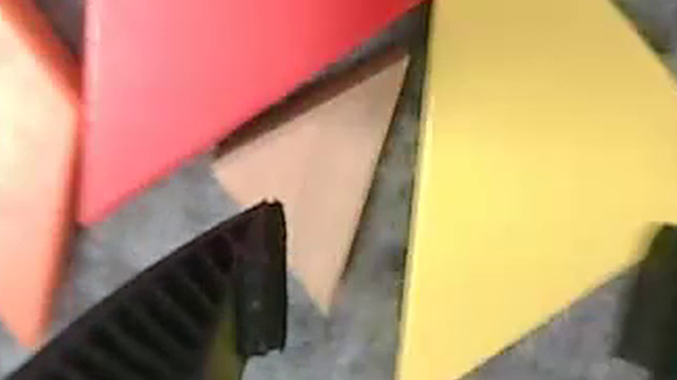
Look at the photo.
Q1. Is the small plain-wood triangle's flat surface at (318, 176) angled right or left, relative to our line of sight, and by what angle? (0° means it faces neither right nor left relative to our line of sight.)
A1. left by 6°

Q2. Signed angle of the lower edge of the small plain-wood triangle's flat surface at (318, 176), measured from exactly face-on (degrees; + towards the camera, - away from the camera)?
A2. -28

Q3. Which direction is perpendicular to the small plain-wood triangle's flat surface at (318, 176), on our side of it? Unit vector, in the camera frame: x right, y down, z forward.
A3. (-0.07, 0.49, -0.87)

